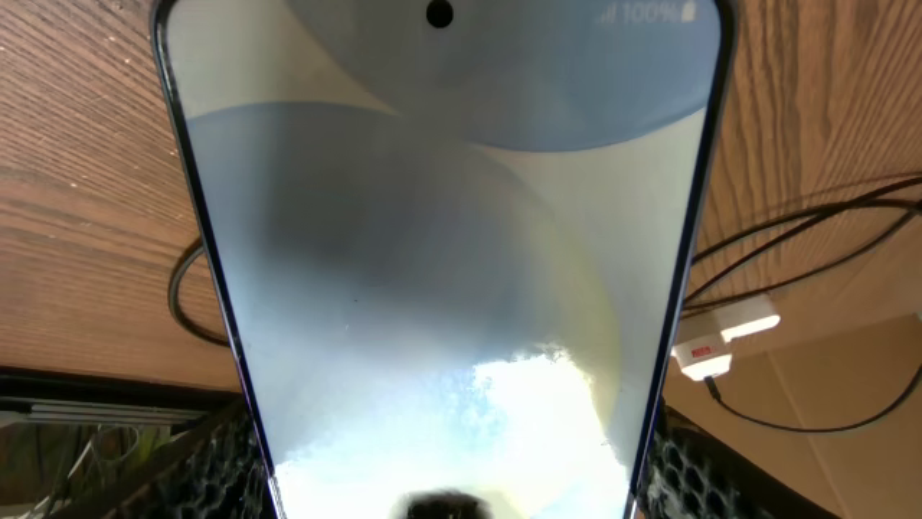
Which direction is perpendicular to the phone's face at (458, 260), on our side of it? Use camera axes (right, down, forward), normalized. x=-0.03, y=0.45, z=-0.89
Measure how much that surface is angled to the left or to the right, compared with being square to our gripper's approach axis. To the left by 1°.
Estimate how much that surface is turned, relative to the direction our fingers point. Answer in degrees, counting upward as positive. -1
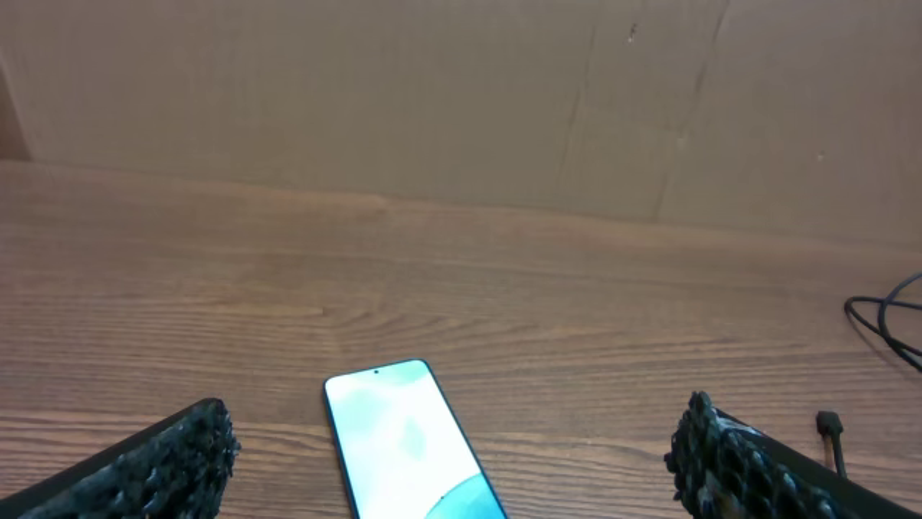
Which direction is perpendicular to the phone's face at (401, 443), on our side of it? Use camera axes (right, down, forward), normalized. x=0.12, y=-0.85, z=-0.51
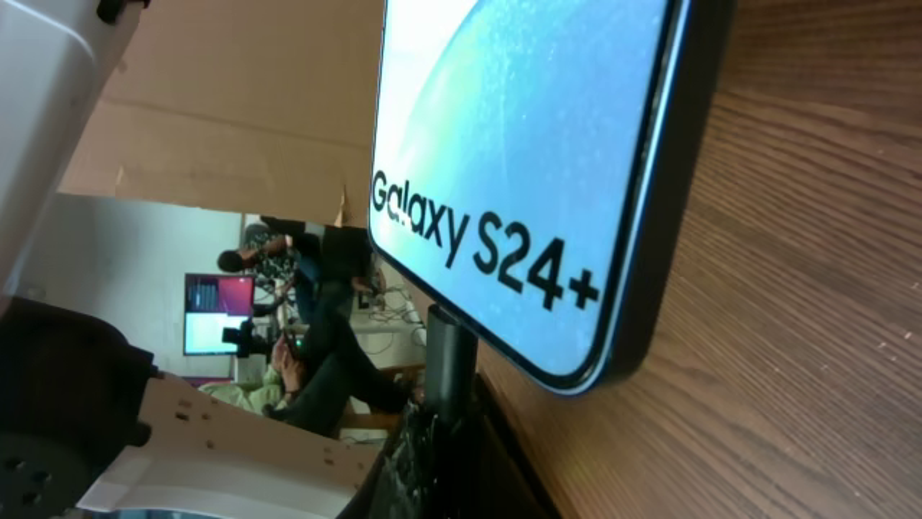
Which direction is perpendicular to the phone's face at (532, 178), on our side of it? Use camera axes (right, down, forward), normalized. x=-0.84, y=0.00, z=-0.55
